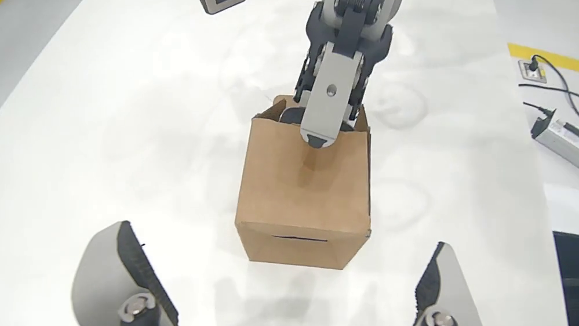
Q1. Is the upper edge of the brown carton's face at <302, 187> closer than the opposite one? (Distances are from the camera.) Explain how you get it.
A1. Normal (right, down, forward): (0.02, -0.55, -0.83)
Result: no

